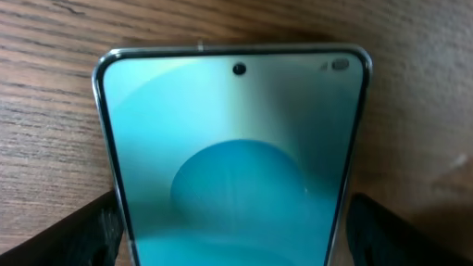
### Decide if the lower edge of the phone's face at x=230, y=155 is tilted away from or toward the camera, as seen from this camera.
Away.

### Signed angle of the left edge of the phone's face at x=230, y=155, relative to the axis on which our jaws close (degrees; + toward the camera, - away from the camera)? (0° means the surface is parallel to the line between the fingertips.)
6

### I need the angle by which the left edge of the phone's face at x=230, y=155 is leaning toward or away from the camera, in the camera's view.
Toward by 5°.

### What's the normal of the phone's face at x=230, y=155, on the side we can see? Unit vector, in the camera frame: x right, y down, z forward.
x=0.09, y=0.45, z=-0.89

